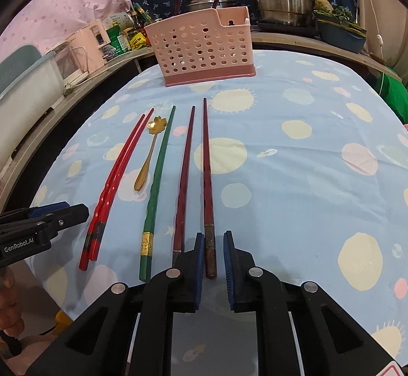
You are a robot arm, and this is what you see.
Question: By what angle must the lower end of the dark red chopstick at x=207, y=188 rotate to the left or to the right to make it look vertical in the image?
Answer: turn it left by 2°

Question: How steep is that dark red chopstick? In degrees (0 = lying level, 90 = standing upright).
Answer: 1°

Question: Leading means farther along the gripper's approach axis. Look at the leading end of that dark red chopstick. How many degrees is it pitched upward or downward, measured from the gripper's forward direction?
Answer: up by 42°

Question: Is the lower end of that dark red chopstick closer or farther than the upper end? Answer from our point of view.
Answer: closer

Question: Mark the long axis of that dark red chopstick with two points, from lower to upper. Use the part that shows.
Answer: x=212, y=279 and x=204, y=97

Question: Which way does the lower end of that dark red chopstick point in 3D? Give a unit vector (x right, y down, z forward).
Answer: (0.02, 0.81, -0.58)

